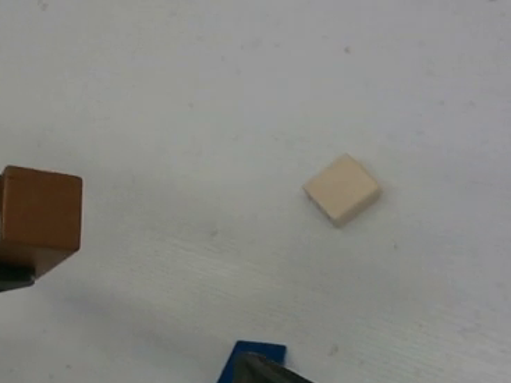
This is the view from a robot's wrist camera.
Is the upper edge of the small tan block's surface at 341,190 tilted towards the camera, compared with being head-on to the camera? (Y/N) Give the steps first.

Normal (right, down, forward): [-0.24, -0.40, -0.88]
Result: N

